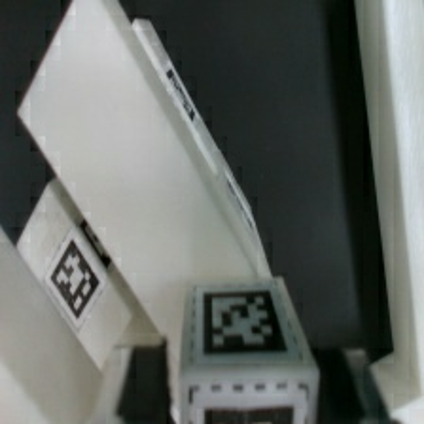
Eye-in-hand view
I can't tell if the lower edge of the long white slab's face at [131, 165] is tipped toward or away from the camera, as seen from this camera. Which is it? Away
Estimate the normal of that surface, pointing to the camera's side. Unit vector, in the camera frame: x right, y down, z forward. (0.03, 0.29, -0.96)
